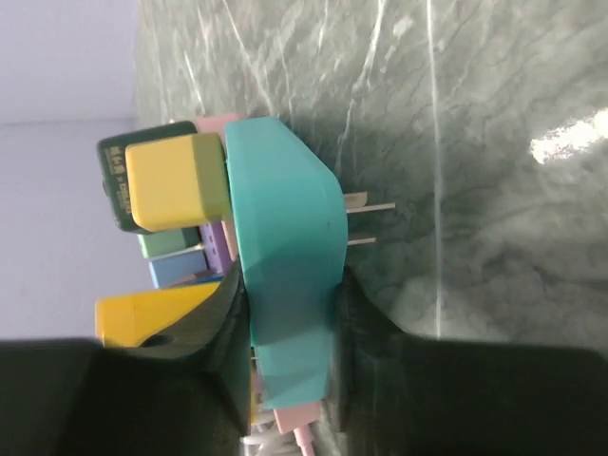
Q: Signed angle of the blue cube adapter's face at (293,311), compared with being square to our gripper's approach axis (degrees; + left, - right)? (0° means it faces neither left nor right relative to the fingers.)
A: -9
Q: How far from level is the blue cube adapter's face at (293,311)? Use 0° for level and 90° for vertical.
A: 68 degrees
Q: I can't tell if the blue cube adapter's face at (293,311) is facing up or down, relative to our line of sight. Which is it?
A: down
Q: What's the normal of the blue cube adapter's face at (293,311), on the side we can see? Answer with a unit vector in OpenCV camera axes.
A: x=0.14, y=0.63, z=-0.77
